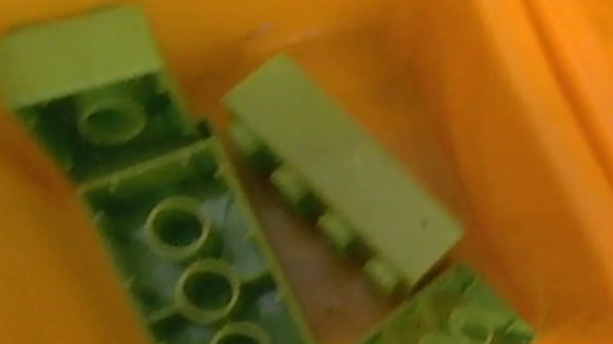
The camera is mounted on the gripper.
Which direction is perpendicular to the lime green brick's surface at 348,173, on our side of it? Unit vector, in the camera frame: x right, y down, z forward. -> (-0.04, -0.32, -0.95)
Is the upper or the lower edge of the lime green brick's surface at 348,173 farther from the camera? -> upper
